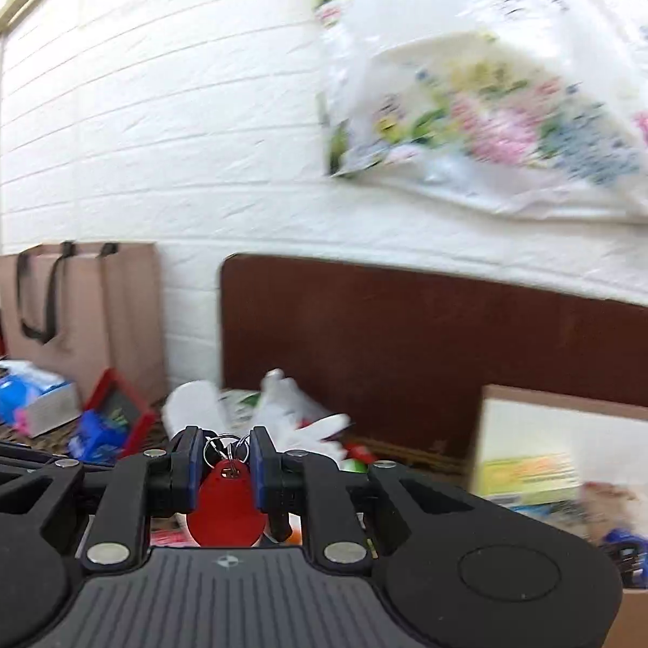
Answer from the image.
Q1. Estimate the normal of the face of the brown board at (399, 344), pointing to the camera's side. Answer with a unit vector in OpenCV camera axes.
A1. (-0.35, 0.23, -0.91)

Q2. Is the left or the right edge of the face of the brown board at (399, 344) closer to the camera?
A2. The right edge

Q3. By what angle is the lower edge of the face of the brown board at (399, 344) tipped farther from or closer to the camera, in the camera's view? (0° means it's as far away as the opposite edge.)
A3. 16° farther from the camera

